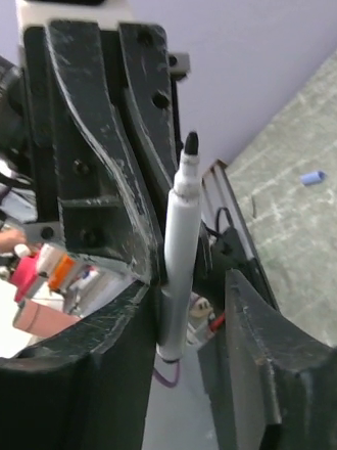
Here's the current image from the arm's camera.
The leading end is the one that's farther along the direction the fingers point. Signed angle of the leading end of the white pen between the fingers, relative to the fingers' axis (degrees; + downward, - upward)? -70
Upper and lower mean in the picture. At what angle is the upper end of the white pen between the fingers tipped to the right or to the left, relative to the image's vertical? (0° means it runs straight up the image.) 5 degrees right
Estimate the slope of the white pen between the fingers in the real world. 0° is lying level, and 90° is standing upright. 34 degrees
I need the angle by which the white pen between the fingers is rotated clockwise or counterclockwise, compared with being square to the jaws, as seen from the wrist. 7 degrees CW
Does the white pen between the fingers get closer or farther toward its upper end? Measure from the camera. Closer
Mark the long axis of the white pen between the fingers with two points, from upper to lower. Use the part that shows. (190, 132) and (170, 361)
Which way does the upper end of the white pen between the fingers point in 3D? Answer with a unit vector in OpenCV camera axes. [0.06, -0.87, -0.49]
